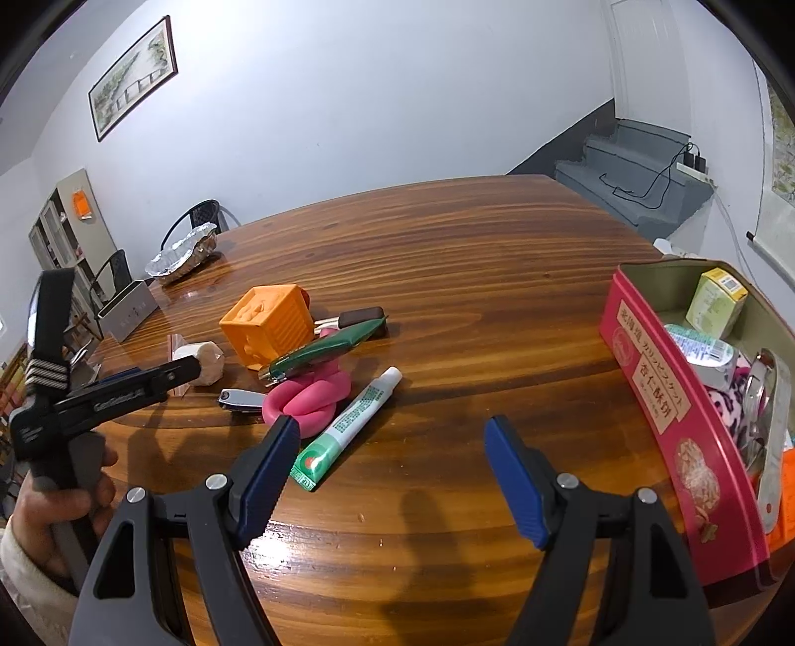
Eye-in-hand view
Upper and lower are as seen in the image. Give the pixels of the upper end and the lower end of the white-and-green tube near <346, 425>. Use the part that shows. <396, 367> and <296, 482>
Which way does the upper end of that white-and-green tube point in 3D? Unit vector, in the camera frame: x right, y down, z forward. [0.59, -0.63, 0.51]
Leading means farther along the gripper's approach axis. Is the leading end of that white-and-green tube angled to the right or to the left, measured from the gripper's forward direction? Right.
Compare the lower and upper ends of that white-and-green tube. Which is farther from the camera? Upper.
